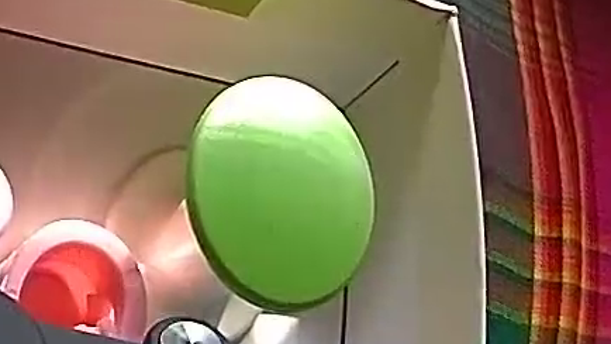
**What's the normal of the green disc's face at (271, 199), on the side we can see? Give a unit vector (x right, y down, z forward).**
[0.58, -0.34, -0.74]

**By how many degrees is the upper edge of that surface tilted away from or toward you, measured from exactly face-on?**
22° away

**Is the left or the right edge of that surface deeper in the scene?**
right

